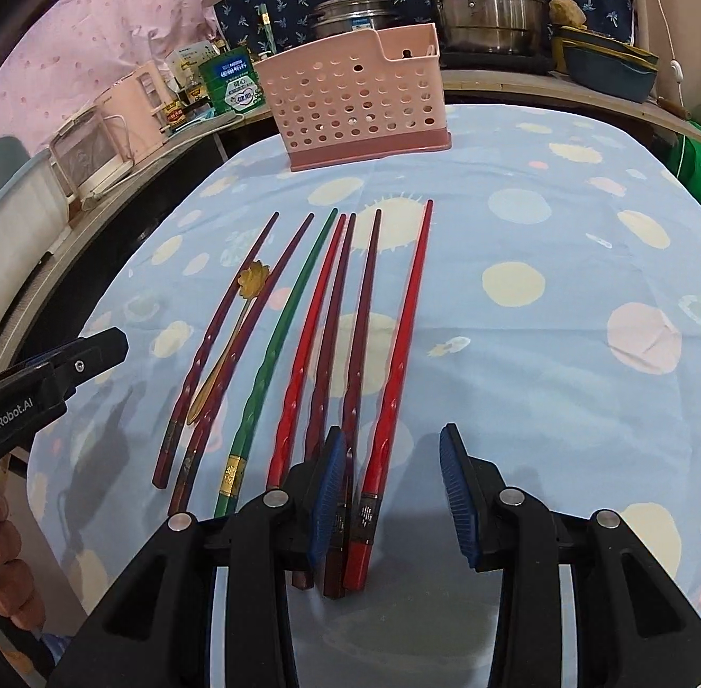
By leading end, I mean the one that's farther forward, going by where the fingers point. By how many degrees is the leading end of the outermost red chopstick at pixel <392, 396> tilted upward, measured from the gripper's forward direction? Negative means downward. 43
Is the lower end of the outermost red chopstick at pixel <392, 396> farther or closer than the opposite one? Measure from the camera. Closer
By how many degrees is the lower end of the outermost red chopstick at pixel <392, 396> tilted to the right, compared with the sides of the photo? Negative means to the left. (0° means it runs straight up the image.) -11
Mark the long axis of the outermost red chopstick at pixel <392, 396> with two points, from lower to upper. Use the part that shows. <352, 591> and <430, 199>
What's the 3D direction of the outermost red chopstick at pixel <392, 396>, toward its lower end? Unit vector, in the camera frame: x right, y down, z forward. [-0.25, 0.81, -0.53]
